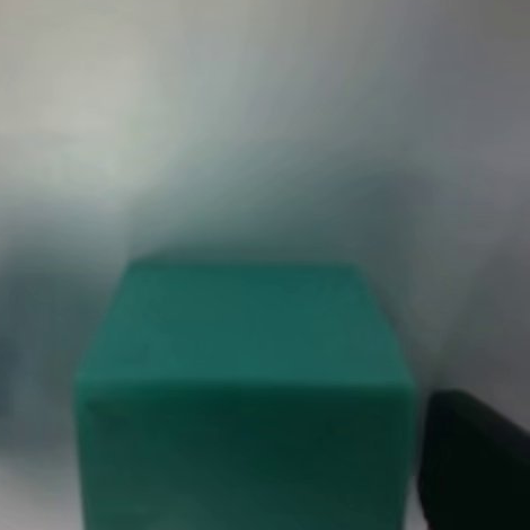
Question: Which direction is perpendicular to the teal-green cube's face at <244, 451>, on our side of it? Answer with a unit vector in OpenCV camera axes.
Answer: [0.04, 0.29, -0.96]

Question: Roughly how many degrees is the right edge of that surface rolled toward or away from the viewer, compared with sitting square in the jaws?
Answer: Toward by 6 deg

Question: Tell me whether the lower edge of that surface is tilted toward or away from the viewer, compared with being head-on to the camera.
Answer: Away

